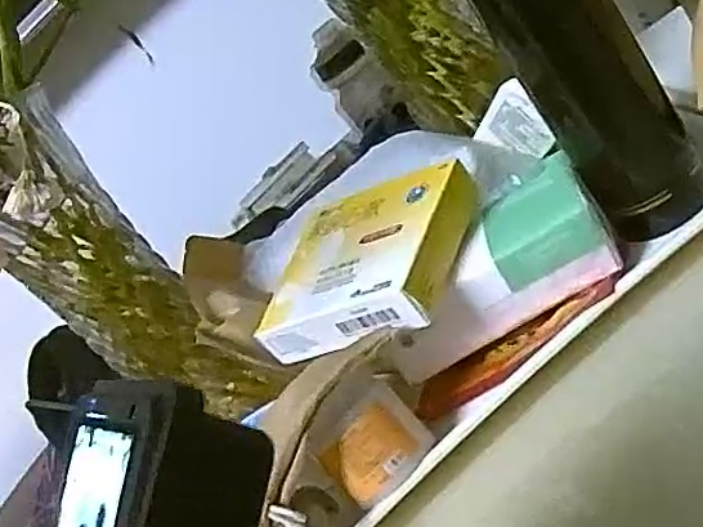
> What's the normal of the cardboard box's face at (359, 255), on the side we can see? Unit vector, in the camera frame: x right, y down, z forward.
[-0.60, -0.65, -0.47]
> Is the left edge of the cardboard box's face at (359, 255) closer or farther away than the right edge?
farther away
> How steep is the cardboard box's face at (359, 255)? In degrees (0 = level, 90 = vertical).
10 degrees
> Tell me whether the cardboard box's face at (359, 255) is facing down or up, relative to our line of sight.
up
